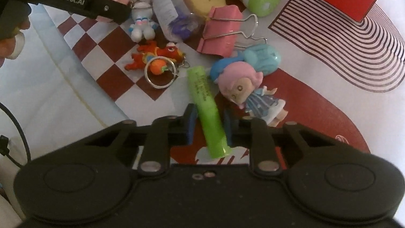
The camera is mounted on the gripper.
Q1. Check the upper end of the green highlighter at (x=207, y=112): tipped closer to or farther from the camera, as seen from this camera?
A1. Farther from the camera

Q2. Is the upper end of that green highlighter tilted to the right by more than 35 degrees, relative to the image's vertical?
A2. No

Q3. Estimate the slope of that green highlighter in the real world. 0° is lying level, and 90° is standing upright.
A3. 14 degrees

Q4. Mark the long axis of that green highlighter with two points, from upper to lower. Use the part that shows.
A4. (x=193, y=66) and (x=222, y=157)

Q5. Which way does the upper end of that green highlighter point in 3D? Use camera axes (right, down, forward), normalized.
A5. x=-0.25, y=-0.84, z=0.48

